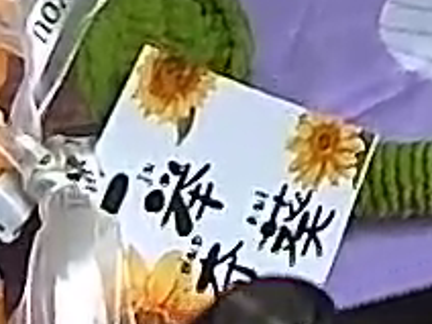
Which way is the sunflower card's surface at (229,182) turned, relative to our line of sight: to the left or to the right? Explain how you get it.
Normal (right, down, forward): (-0.33, -0.35, -0.88)
Result: Left.

